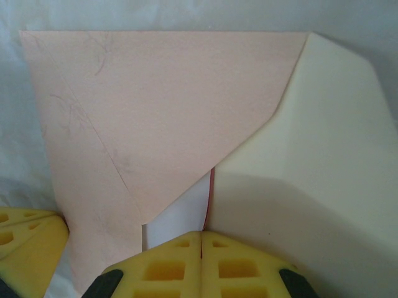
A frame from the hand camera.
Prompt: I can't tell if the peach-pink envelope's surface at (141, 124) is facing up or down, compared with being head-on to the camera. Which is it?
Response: down

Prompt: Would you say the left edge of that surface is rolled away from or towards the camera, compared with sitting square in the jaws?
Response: away from the camera

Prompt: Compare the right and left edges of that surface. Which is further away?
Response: the left edge

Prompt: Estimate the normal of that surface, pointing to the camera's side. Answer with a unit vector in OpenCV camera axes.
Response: (-0.45, 0.31, -0.84)

